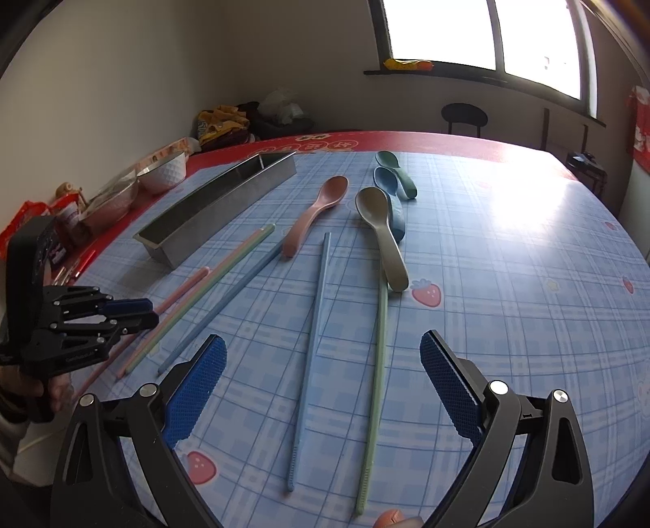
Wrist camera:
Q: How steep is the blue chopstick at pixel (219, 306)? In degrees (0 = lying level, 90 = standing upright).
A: 1 degree
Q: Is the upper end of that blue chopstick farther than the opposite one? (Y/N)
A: Y
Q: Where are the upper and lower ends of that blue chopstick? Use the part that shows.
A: (285, 241) and (157, 374)
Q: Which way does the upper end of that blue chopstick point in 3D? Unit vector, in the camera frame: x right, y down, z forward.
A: (0.53, -0.63, 0.57)
